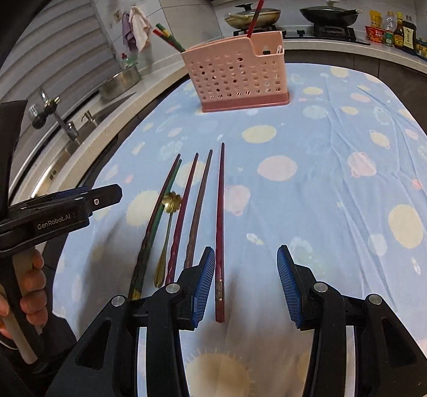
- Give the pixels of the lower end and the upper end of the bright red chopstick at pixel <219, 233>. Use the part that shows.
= <220, 322> and <223, 143>
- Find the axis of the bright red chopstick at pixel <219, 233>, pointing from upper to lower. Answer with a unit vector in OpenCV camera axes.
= (-0.05, 0.80, -0.60)
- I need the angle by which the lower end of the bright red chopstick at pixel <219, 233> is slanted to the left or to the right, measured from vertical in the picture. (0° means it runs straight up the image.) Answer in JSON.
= {"direction": "left", "degrees": 1}
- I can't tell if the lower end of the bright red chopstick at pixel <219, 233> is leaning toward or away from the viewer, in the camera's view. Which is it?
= Toward
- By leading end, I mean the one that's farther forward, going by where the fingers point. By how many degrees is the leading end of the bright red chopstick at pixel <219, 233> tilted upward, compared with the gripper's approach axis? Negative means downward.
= 40
